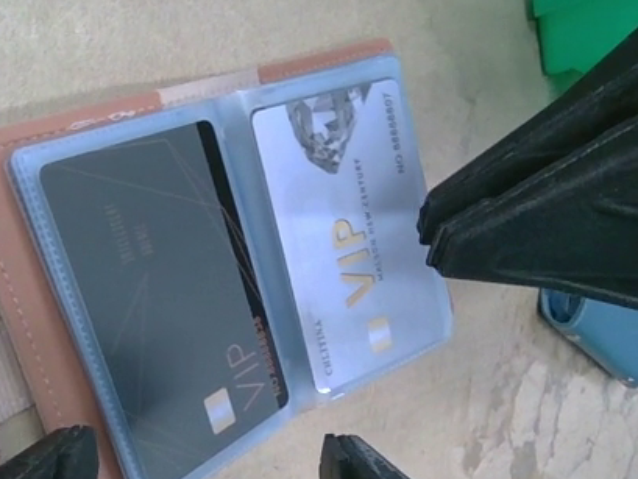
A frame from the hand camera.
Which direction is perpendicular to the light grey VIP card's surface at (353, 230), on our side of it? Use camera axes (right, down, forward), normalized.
(0.58, 0.00, -0.81)
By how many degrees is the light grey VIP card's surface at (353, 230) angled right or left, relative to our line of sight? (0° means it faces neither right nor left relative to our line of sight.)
right by 38 degrees
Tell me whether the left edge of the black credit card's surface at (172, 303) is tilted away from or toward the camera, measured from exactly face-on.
toward
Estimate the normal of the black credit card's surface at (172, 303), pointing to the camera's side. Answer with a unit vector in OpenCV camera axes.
(0.73, -0.06, -0.69)
